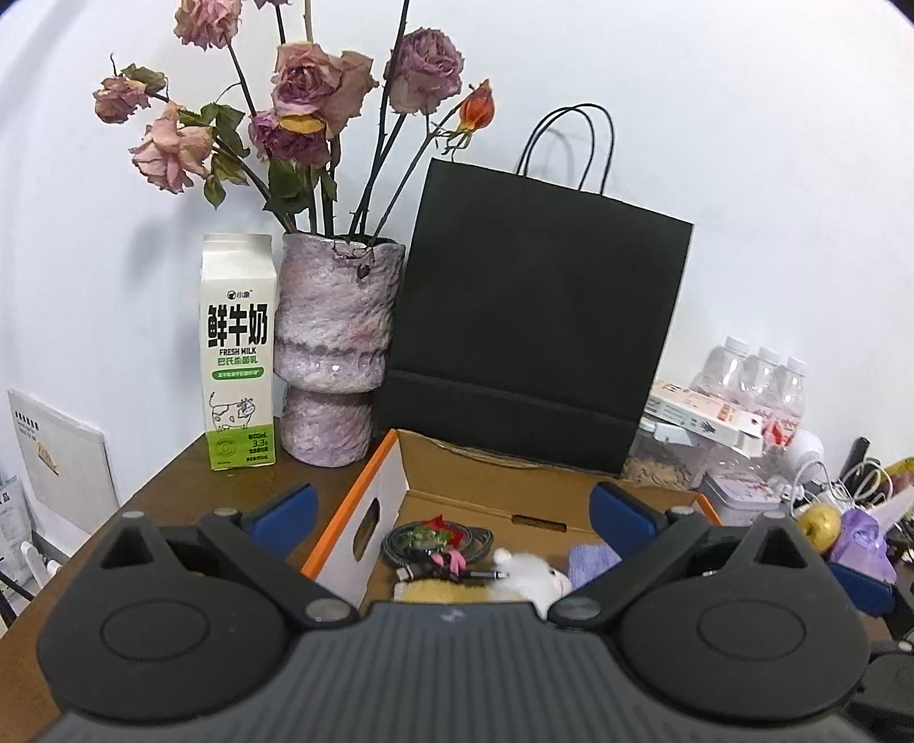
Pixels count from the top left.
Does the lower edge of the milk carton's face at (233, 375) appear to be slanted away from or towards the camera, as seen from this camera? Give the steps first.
Normal (right, down, forward): [0.55, 0.34, -0.76]
Result: away from the camera
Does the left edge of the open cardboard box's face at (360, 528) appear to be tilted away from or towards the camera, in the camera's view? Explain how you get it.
Normal (right, down, forward): [0.99, -0.05, -0.15]
Result: towards the camera
